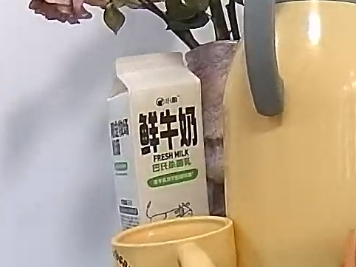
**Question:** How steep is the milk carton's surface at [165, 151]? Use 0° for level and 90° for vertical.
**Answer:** 89°.

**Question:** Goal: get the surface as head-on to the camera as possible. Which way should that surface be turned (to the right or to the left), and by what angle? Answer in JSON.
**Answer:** {"turn": "left", "degrees": 22}

